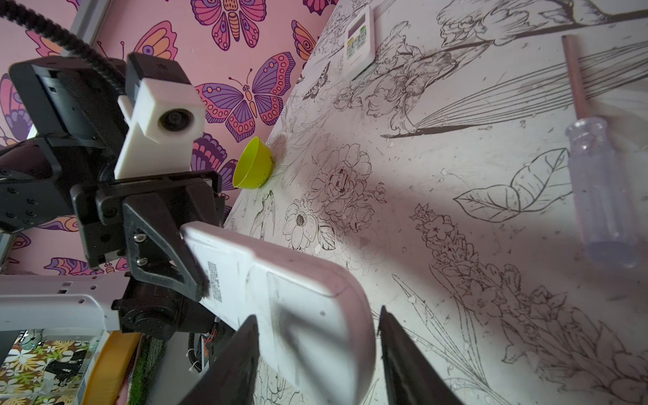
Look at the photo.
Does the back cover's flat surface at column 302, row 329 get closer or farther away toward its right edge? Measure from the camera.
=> Closer.
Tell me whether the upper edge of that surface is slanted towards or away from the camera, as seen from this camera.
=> Towards the camera.
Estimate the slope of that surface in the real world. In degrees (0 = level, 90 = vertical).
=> 37 deg.
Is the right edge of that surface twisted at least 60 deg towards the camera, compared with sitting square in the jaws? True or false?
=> False.
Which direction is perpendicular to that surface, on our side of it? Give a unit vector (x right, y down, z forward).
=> [-0.59, 0.22, -0.78]
